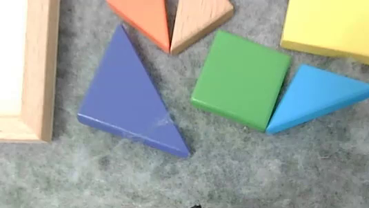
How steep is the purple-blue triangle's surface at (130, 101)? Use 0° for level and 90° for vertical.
4 degrees
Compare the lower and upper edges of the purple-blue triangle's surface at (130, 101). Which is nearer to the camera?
the lower edge
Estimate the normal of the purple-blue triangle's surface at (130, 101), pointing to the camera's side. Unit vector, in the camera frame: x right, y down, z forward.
x=-0.04, y=-0.32, z=-0.95
